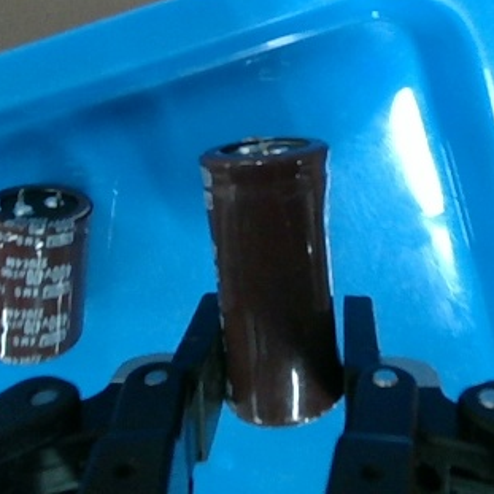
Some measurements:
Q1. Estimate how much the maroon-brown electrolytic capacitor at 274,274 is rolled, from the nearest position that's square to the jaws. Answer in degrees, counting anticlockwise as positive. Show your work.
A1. Ends: upper 262,138; lower 287,424
Axis, lower to upper (right, down, forward): [-0.10, -0.97, -0.24]
Fingers: [0.12, -0.29, 0.95]
Result: 4

